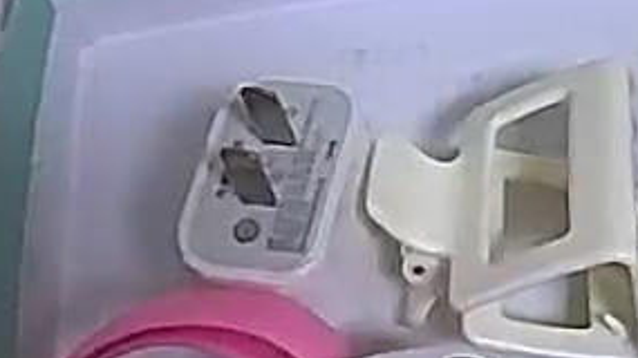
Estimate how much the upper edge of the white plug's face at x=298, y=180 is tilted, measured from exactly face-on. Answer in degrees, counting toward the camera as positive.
-34
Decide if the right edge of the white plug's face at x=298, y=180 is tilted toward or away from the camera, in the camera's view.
toward
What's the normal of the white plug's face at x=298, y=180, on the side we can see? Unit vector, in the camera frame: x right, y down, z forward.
(-0.23, -0.54, -0.81)
